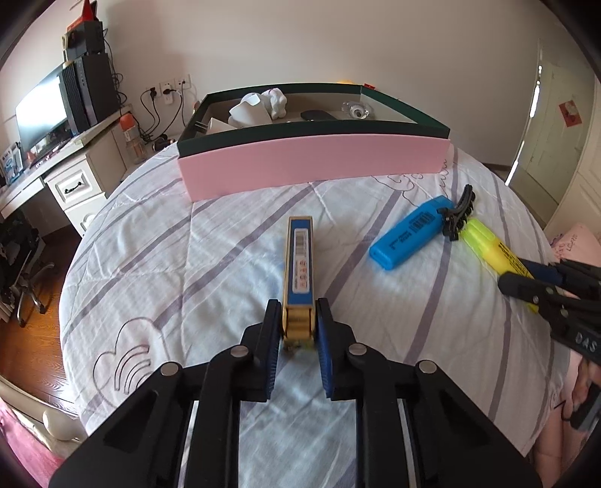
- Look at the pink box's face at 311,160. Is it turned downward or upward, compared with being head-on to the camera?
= down
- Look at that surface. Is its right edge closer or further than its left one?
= further
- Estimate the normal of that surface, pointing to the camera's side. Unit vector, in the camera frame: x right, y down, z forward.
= [0.24, 0.68, -0.69]
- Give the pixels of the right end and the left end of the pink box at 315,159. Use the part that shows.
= 450,155 and 182,184
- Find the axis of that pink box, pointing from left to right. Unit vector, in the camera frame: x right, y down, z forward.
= [0.97, -0.19, 0.15]
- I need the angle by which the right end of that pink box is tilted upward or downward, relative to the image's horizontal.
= 6 degrees up
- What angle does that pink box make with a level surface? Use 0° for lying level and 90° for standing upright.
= 1 degree
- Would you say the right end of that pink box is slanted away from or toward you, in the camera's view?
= away
